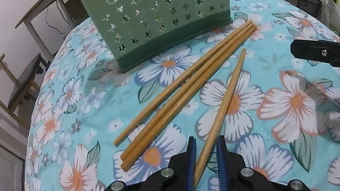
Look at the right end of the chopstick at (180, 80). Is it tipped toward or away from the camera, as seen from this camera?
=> Away.
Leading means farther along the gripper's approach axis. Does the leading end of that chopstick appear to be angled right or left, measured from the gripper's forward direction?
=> Right.
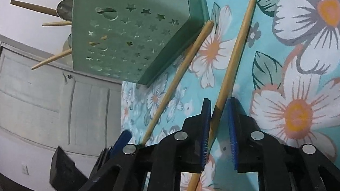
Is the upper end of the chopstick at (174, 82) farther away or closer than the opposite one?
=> Closer.
